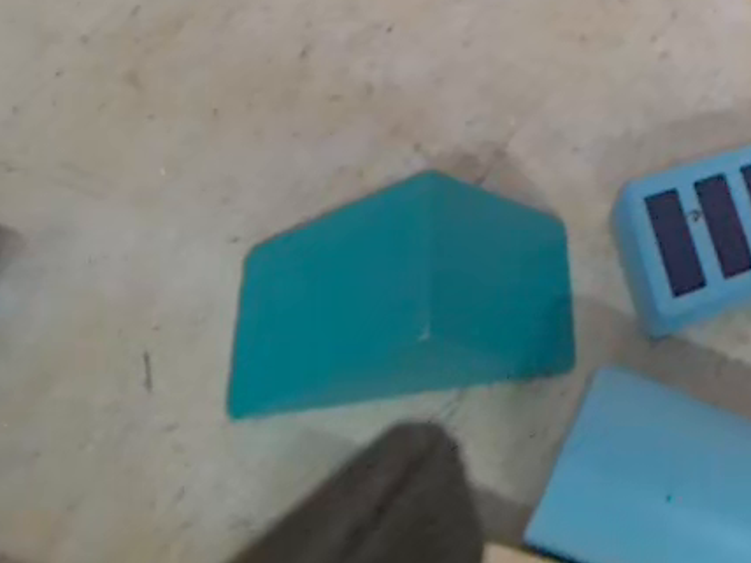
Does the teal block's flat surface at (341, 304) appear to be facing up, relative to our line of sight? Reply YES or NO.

YES

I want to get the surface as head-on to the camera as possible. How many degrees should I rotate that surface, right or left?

Turn it 46 degrees right.

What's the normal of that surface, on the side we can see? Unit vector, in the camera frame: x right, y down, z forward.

[-0.68, -0.24, -0.69]

